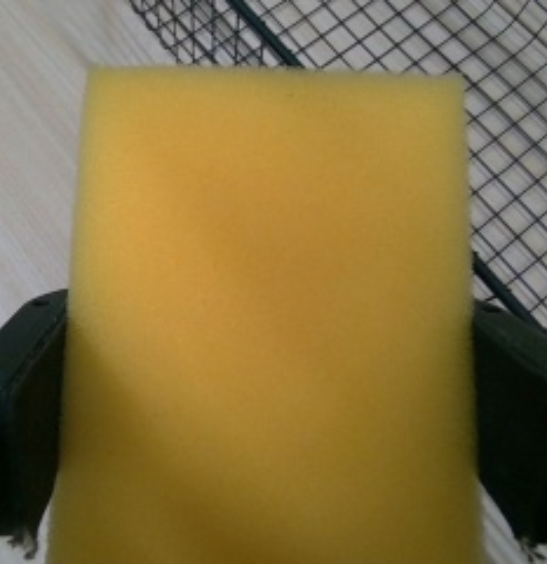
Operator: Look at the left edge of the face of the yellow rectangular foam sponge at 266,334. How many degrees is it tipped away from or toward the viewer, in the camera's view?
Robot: toward by 7 deg
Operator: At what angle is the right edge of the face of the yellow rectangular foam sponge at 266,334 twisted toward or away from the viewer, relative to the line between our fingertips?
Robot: 0 deg
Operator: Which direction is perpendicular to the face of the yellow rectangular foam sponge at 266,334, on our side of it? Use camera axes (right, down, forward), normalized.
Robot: (0.14, -0.11, -0.98)
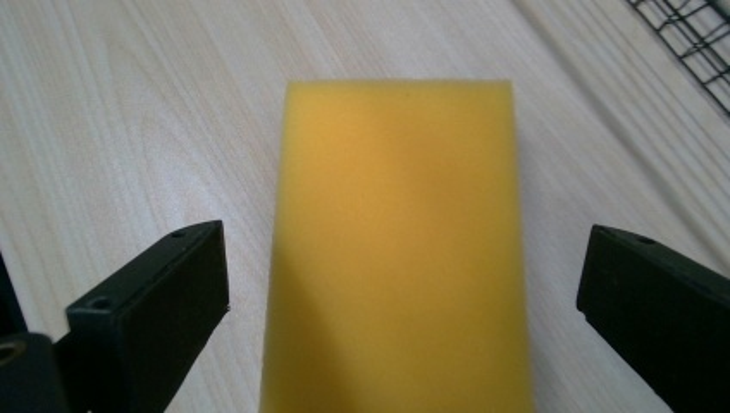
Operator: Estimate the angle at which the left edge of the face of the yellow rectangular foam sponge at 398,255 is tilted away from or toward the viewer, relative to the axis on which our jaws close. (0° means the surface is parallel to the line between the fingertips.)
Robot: away by 3 deg
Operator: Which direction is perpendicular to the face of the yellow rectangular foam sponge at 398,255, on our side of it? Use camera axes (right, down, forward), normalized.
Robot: (-0.04, -0.20, -0.98)
